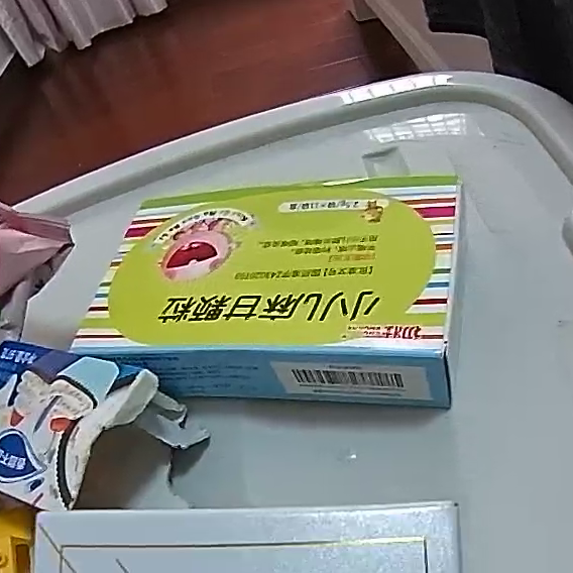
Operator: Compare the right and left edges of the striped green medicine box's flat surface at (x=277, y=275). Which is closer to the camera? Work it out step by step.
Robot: Normal (right, down, forward): [-0.28, -0.65, -0.70]
Result: Right
